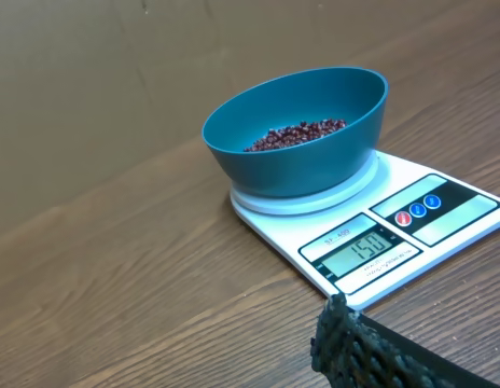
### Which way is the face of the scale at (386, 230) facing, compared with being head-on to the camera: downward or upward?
Up

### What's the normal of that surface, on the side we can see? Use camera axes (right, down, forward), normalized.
(-0.17, -0.75, -0.64)

